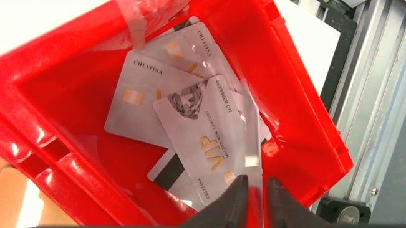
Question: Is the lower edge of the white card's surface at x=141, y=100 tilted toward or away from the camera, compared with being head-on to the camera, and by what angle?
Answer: 0 degrees

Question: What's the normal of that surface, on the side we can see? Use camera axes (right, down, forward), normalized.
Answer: x=0.26, y=0.04, z=-0.97

